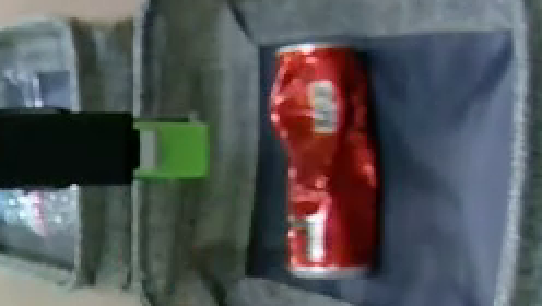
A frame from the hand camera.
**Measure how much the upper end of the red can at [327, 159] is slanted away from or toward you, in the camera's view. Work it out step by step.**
Ends: upper [310, 43]; lower [338, 277]
Axis, lower to upper (right, down, forward): [-0.11, -0.99, 0.13]
Result: Away by 7 degrees.

